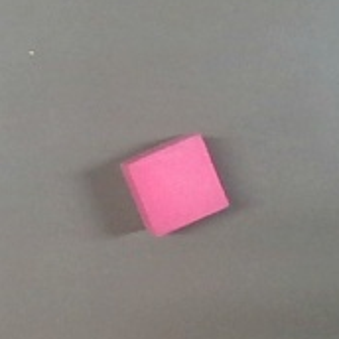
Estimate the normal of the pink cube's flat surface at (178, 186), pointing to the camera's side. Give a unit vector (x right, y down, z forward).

(0.12, 0.03, -0.99)

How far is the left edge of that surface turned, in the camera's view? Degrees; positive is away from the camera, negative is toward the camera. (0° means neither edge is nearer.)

-8

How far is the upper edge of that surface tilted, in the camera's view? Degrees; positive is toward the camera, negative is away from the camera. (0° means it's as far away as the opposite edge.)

3

